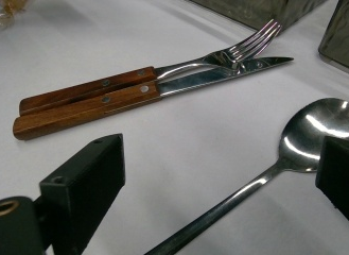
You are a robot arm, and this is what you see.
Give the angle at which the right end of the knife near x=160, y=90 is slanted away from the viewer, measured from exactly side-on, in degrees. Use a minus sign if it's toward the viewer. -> 6
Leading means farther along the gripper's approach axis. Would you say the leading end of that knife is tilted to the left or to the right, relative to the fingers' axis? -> Right.
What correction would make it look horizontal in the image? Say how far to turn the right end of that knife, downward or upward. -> Turn it down by 15 degrees.
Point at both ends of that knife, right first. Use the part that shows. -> x=291, y=56 and x=11, y=129
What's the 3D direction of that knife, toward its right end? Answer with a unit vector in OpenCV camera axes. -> [0.96, -0.28, 0.09]
